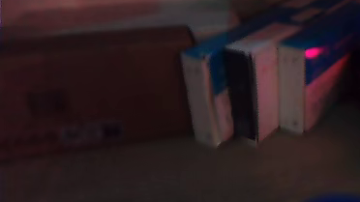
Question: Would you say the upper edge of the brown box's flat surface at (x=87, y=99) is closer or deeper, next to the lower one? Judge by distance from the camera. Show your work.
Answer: Normal (right, down, forward): (0.03, 0.41, -0.91)
Result: closer

